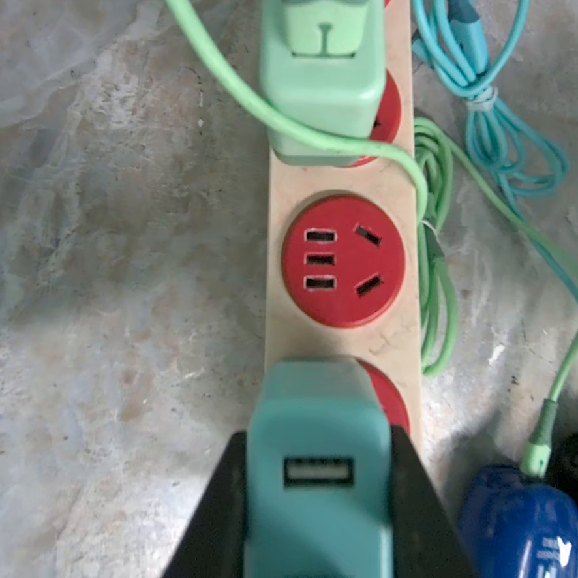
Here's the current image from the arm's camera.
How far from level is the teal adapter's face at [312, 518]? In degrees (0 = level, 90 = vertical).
21°
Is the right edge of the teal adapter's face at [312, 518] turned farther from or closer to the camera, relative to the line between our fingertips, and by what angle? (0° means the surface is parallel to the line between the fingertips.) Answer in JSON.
{"direction": "farther", "degrees": 3}
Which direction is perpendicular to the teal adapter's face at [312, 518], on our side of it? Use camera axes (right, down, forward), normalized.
[-0.01, -0.04, -1.00]
